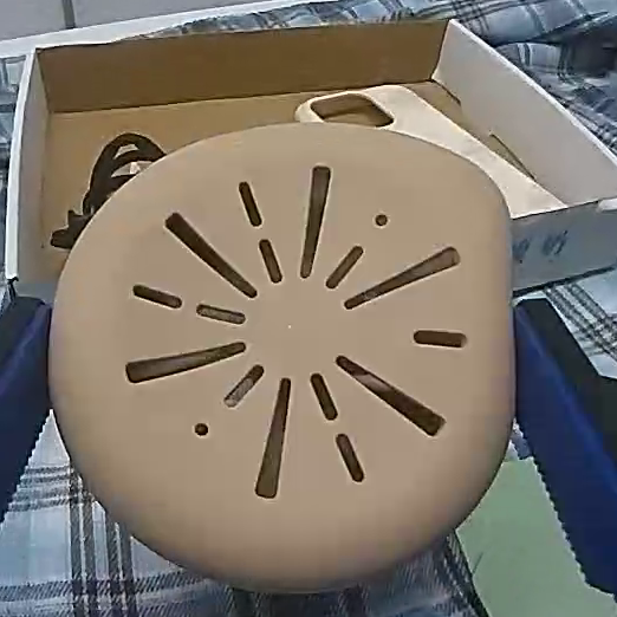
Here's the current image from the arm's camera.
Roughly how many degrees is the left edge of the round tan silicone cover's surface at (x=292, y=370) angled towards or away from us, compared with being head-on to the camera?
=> 0 degrees
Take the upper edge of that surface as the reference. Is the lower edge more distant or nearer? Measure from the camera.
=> Nearer
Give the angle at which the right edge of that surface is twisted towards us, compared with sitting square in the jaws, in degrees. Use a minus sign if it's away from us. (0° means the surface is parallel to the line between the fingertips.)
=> 1
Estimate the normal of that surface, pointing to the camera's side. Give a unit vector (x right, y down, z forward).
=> (0.02, -0.39, -0.92)
